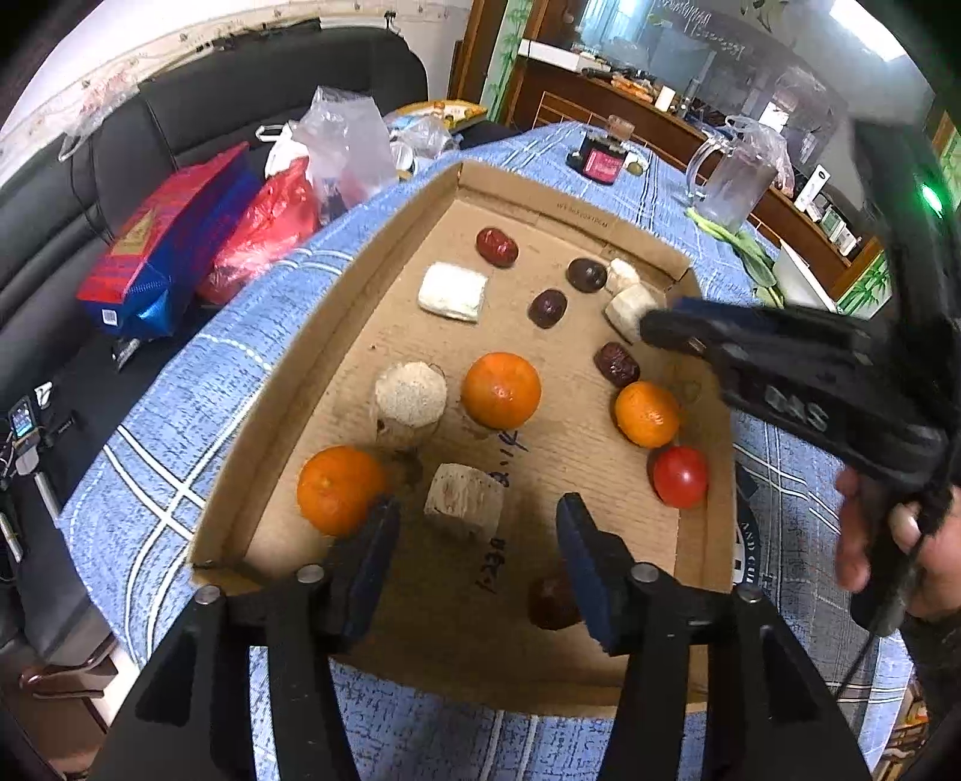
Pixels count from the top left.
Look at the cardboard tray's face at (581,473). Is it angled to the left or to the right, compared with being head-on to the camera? right
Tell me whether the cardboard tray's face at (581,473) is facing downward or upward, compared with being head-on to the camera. up
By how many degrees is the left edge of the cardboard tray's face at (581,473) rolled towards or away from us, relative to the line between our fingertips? 13 degrees towards
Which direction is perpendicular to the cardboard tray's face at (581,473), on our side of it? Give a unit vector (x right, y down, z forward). x=0.24, y=-0.51, z=-0.82
